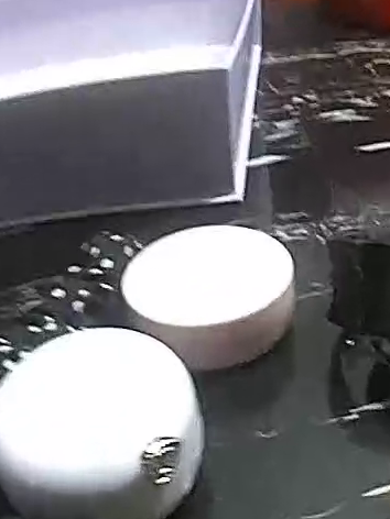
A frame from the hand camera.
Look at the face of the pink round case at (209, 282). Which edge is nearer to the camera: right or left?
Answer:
right
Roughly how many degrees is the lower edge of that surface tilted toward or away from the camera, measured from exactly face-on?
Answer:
toward by 52°
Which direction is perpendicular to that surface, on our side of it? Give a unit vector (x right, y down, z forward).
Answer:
(-0.13, -0.81, -0.58)
